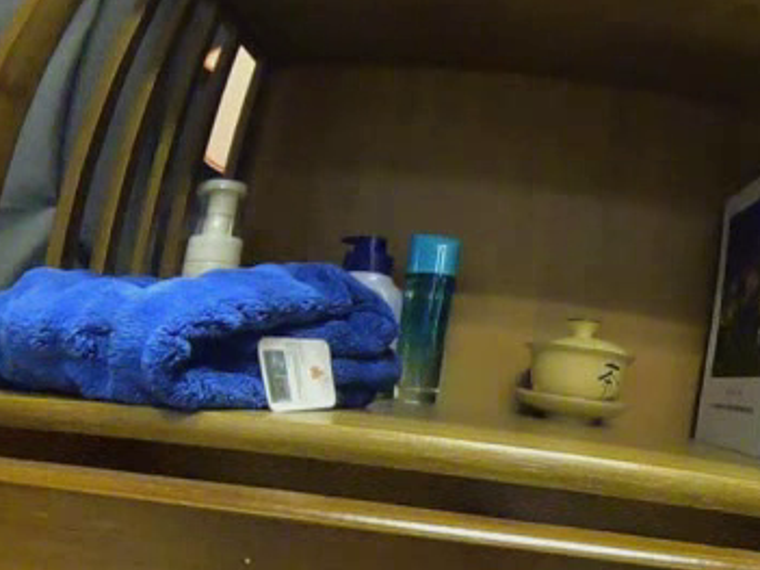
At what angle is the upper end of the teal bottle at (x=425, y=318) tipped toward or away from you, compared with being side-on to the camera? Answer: 0°
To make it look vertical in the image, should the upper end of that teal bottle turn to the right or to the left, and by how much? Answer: turn it left by 7°
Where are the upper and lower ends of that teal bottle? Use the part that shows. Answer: (x=436, y=234) and (x=416, y=403)
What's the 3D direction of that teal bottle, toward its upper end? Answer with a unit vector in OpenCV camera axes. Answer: [0.09, -0.99, 0.05]
